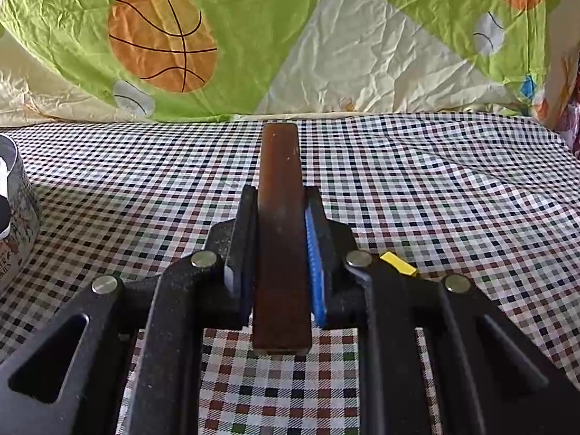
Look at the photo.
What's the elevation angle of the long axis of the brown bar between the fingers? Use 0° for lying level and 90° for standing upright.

16 deg

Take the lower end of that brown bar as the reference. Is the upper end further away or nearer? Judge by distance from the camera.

further away

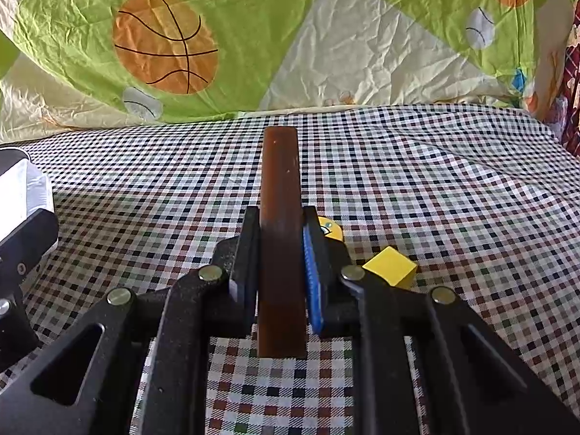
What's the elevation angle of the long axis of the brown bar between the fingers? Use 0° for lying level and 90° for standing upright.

18 deg

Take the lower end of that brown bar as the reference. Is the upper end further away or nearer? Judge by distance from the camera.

further away

